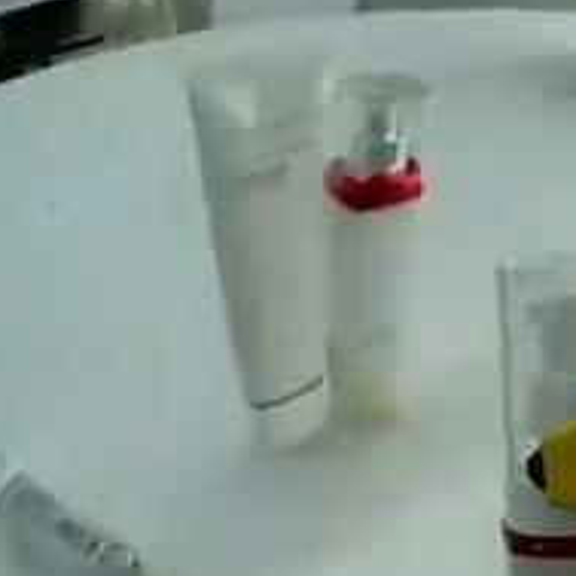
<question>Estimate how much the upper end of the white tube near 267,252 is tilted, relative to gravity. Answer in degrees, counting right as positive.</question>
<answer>-2</answer>
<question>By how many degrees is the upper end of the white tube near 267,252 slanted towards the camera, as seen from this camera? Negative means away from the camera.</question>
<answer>31</answer>
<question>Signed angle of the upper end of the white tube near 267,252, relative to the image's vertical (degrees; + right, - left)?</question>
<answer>-5</answer>
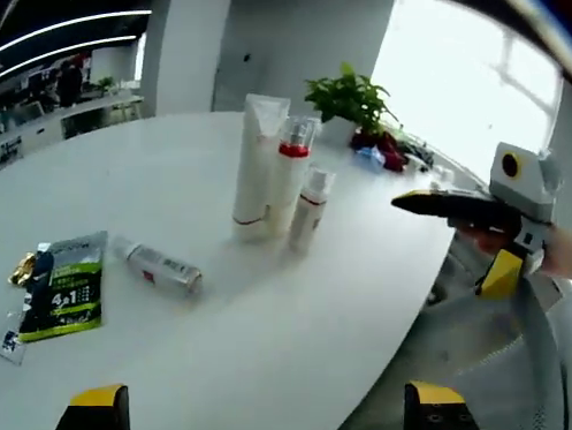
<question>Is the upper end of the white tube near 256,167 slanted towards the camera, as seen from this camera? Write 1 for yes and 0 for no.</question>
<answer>1</answer>
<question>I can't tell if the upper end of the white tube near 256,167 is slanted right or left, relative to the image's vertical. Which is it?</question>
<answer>Right.</answer>
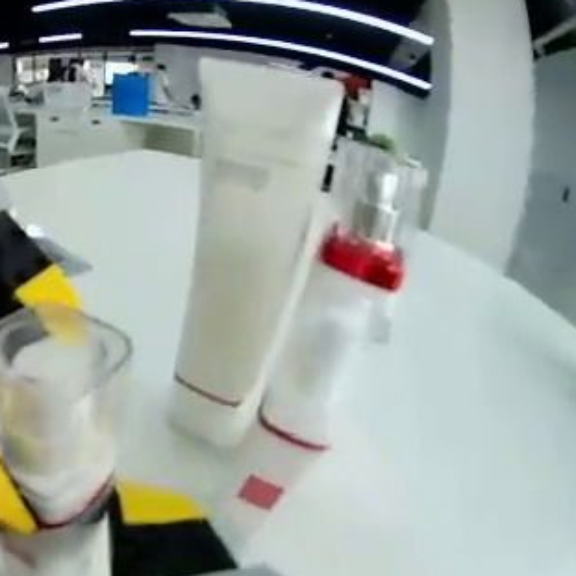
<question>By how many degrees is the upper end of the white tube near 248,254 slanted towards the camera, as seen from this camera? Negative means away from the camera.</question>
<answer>21</answer>
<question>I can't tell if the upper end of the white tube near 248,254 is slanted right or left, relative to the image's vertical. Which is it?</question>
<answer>Right.</answer>
